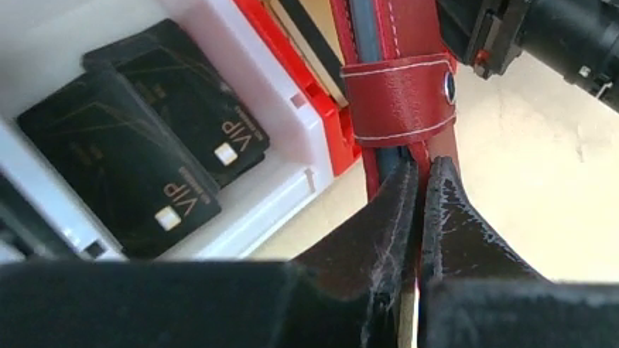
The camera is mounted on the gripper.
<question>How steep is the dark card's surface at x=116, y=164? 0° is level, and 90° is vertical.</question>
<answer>17°</answer>
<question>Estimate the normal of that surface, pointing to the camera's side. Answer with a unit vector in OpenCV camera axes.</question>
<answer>x=0.02, y=0.01, z=-1.00</answer>
